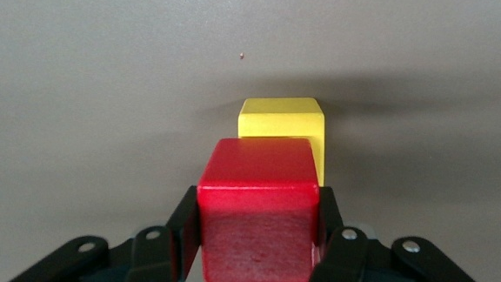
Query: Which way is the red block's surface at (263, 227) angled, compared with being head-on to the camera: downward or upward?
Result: down
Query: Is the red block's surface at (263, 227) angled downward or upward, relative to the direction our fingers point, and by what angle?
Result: down by 2 degrees
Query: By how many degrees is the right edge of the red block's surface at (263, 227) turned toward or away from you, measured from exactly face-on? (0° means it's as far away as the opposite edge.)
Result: toward by 3 degrees
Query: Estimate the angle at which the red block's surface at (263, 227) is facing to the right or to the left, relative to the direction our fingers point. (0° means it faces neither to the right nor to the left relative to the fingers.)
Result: 0 degrees
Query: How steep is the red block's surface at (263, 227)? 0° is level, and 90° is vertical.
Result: 1 degree
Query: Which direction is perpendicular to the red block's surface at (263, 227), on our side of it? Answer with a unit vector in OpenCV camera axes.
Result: [-0.09, 0.31, -0.95]
